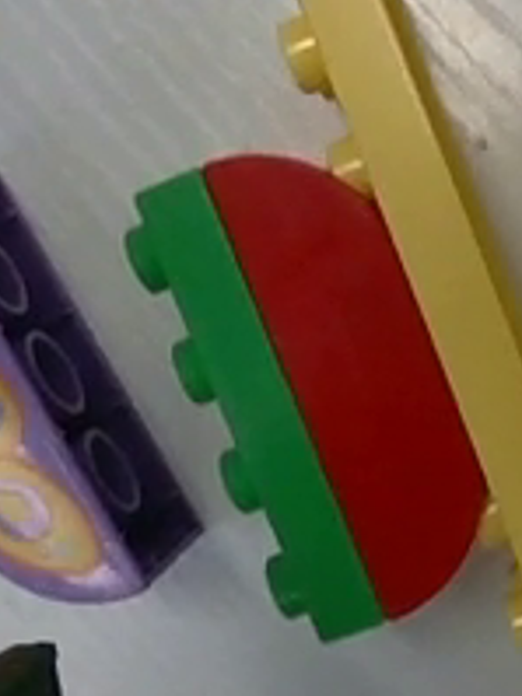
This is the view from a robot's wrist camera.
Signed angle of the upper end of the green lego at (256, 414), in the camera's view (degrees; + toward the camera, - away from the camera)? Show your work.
Ends: upper (157, 185); lower (352, 635)
Axis, lower to upper (right, down, forward): [-0.39, -0.92, -0.03]
Result: 4
